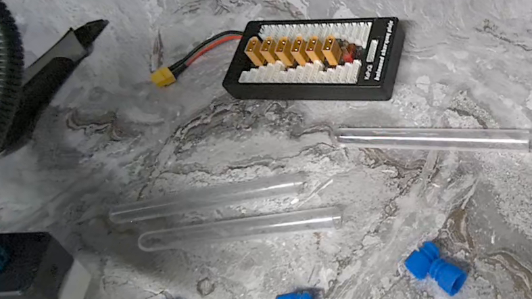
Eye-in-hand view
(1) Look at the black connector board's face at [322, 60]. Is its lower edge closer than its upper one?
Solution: yes
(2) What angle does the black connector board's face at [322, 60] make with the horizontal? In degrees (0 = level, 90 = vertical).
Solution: 3°
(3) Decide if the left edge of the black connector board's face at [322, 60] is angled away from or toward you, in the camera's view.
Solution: away from me
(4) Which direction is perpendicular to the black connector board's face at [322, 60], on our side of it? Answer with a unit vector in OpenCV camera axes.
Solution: (-0.50, -0.47, -0.73)
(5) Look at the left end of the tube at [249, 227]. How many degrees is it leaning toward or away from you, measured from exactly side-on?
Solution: 34° away from me
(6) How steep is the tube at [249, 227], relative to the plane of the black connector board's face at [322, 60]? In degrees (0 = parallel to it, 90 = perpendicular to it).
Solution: 1°
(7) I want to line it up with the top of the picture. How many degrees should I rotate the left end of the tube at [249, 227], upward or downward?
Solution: turn it 8° upward
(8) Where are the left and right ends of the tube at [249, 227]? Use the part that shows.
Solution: [138, 242] and [342, 215]
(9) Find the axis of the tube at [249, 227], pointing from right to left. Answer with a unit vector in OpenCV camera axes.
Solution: (-0.85, 0.14, 0.50)
